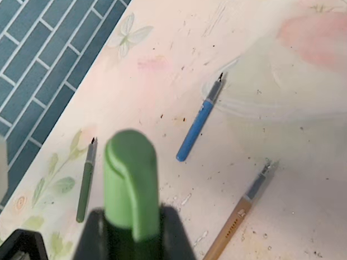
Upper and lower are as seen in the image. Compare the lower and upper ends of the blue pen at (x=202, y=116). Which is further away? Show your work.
Ends: upper (x=224, y=73); lower (x=179, y=161)
Axis, lower to upper (right, down, forward): [0.51, -0.84, 0.16]
Result: upper
